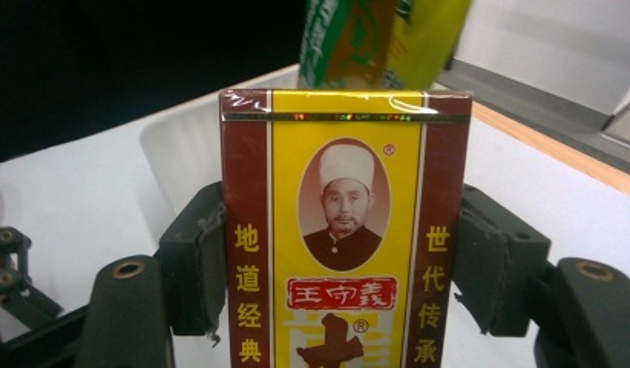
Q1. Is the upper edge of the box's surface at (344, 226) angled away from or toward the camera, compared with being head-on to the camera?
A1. toward

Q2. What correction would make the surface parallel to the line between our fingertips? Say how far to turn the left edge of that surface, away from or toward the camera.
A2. 0 deg

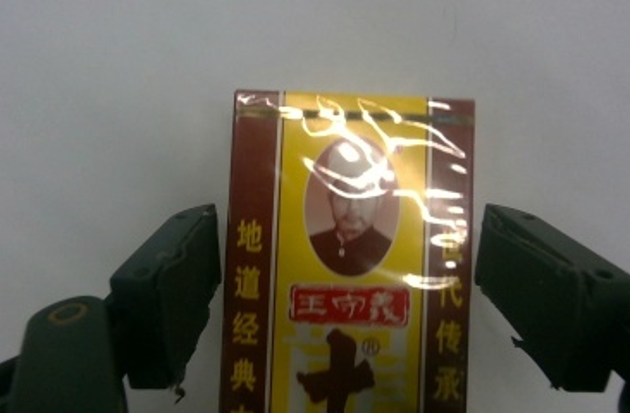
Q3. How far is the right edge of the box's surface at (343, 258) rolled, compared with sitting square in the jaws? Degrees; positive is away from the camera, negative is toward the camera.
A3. -1

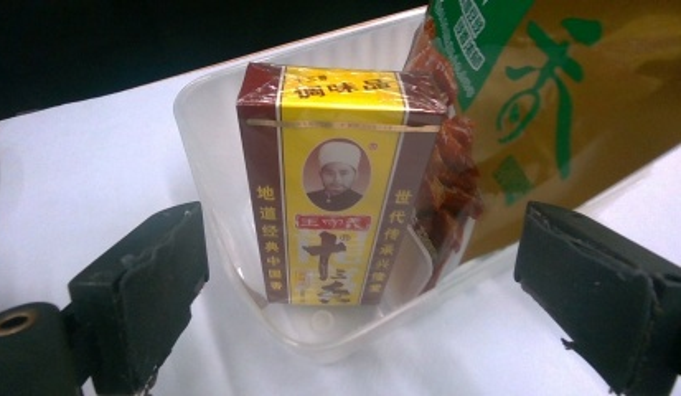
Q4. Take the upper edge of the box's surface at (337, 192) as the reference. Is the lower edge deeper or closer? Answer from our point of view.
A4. deeper

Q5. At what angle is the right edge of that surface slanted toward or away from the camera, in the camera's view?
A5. away by 2 deg

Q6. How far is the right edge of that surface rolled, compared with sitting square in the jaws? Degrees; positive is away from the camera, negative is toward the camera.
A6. 1

